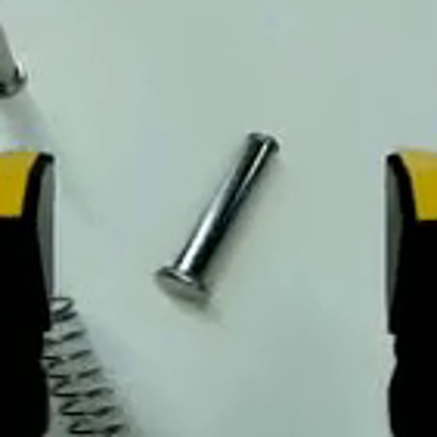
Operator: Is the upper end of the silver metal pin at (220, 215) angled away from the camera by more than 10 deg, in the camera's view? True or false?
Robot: true
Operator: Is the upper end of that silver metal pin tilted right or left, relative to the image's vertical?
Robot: right
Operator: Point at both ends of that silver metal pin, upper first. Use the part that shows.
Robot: (264, 134) and (174, 294)
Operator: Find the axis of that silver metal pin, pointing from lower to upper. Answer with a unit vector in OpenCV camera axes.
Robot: [0.43, -0.81, 0.40]
